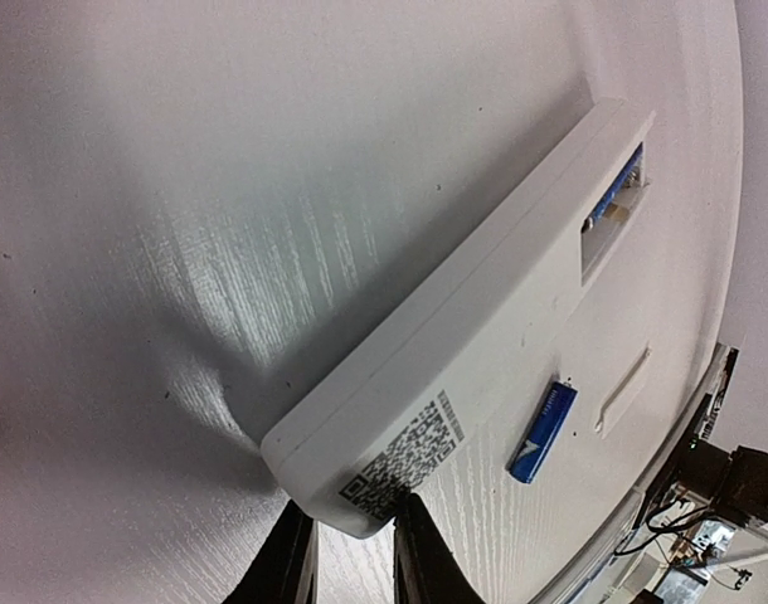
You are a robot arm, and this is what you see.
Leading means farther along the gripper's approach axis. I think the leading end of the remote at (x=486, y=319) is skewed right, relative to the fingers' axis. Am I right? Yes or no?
Yes.
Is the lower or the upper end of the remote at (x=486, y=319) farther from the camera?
Upper.
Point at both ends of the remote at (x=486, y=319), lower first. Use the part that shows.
(x=304, y=511) and (x=645, y=108)
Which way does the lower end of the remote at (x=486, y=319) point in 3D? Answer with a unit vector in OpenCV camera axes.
[-0.68, 0.68, -0.28]
